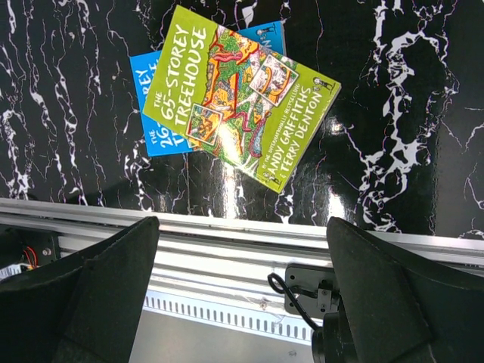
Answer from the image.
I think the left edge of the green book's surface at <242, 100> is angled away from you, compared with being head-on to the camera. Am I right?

Yes.

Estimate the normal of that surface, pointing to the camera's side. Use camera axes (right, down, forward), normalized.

[-0.32, 0.20, -0.93]

